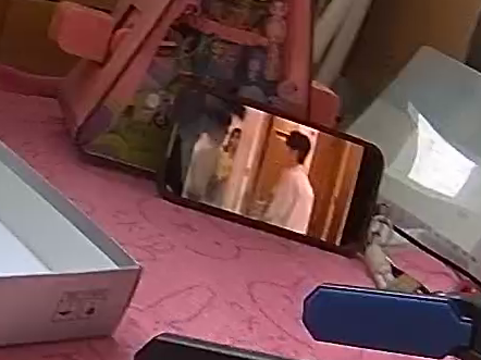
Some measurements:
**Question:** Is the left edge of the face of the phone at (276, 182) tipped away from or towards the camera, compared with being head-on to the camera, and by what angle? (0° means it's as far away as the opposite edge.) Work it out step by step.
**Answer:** Normal (right, down, forward): [0.30, 0.03, -0.95]
Result: 20° towards

